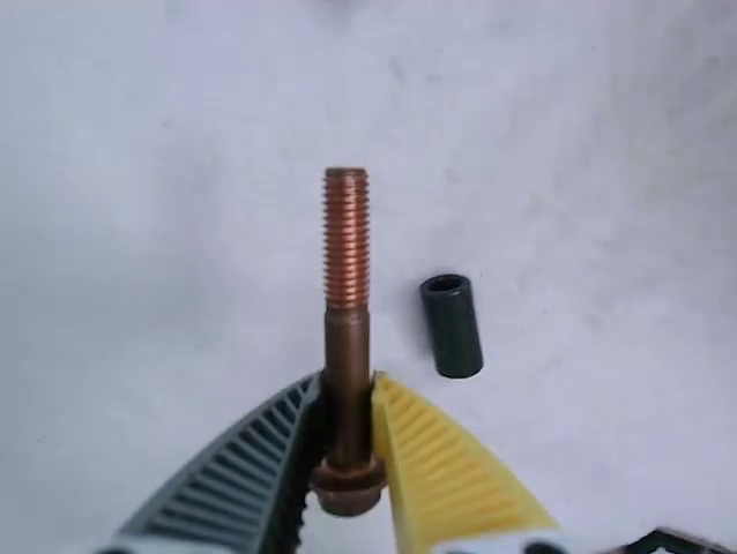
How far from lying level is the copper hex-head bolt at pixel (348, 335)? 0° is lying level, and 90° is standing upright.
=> 10°
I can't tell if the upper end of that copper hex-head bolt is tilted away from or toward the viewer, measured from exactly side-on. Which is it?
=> toward
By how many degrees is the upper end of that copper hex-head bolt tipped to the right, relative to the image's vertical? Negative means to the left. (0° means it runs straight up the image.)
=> -1
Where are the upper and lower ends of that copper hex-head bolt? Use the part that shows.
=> (347, 167) and (350, 516)
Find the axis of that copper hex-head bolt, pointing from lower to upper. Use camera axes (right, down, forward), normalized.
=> x=0.00, y=-0.97, z=-0.23
